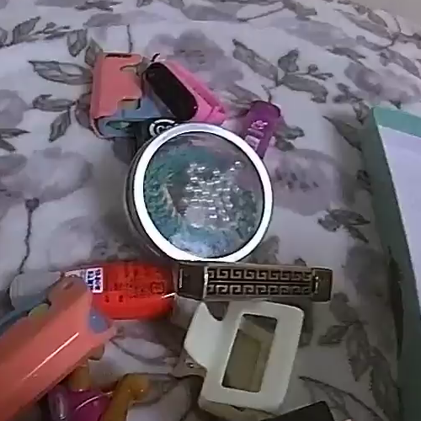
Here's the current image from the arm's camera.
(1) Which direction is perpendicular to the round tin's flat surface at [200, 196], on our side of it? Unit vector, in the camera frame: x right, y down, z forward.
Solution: (0.30, -0.27, -0.92)
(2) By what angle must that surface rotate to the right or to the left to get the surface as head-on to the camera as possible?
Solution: Turn it to the left by 17 degrees.
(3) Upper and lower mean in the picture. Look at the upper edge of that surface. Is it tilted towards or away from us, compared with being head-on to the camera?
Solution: Away from us.
